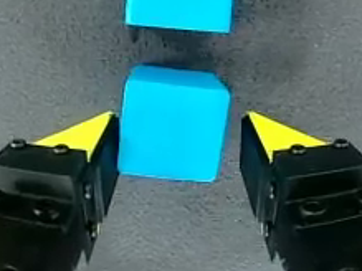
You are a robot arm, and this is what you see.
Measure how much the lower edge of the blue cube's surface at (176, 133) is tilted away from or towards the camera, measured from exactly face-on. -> Away by 21 degrees
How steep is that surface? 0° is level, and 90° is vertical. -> 1 degree
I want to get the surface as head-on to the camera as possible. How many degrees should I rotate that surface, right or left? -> Turn it left by 1 degree
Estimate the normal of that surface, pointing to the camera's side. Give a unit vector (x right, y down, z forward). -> (0.03, 0.36, -0.93)
